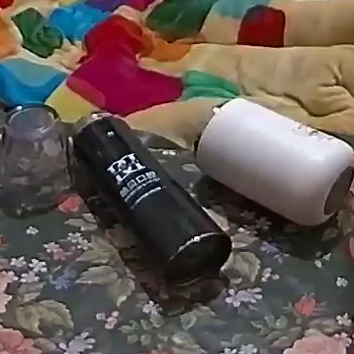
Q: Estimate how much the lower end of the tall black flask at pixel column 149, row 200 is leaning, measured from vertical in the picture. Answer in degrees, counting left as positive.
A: -38
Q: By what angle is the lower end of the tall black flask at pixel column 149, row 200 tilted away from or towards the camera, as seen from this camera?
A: 39 deg towards the camera
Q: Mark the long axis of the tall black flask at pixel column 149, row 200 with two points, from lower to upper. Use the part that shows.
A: column 211, row 277 and column 89, row 121
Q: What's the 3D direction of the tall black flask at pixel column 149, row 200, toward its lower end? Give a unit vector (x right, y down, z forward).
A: x=0.51, y=0.60, z=-0.62
